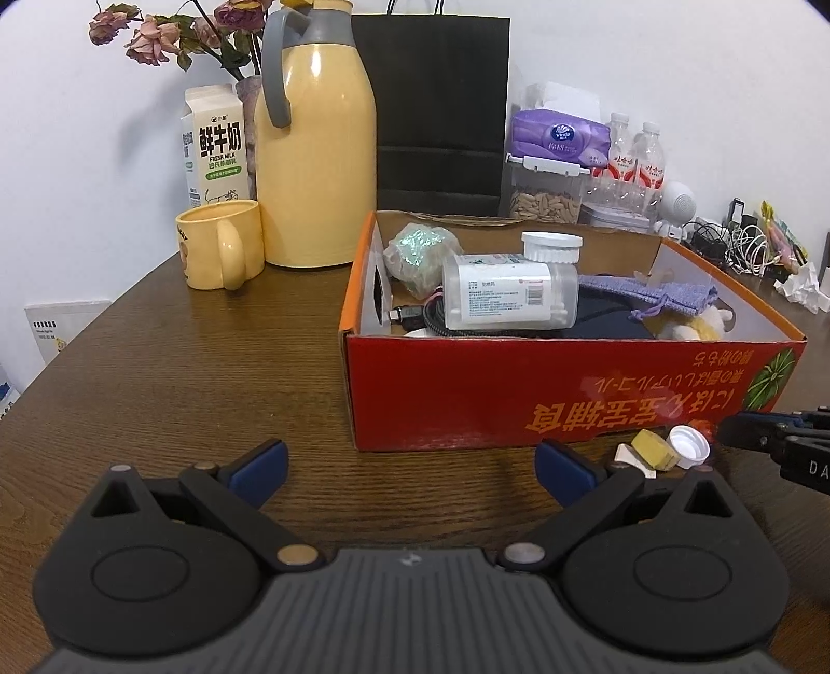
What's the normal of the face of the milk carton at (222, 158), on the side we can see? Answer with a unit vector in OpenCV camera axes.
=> x=0.70, y=0.37, z=-0.61
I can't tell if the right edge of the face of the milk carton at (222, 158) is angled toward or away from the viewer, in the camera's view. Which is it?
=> away
